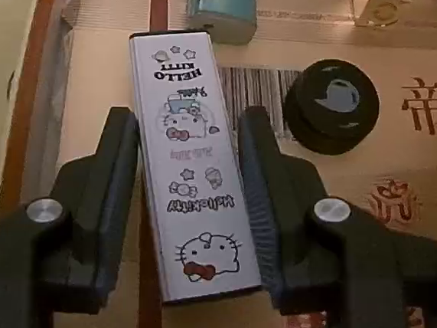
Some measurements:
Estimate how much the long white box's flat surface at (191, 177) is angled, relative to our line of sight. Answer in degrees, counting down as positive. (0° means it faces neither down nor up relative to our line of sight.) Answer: -15
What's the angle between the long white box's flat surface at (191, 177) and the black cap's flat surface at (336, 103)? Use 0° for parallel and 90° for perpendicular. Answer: 4°
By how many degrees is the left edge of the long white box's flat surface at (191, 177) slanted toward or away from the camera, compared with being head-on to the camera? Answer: 5° toward
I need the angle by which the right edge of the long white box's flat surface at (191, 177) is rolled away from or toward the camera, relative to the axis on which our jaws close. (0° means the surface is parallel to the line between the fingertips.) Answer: 4° away
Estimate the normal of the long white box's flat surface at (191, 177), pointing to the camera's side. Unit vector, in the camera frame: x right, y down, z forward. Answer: (0.14, -0.28, -0.95)
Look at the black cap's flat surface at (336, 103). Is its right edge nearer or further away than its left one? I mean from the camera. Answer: Further away
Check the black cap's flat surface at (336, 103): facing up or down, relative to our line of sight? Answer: Up
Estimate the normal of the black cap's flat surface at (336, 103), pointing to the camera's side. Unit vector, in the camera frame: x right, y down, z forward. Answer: (0.19, -0.24, -0.95)
